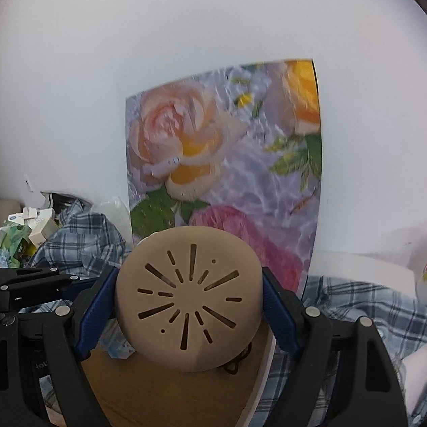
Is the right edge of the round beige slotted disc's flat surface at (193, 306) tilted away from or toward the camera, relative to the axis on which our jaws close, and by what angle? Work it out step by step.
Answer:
Normal (right, down, forward): [0.00, -0.40, -0.92]
Line between the fingertips: [0.99, 0.00, 0.14]
Result: toward the camera by 7°
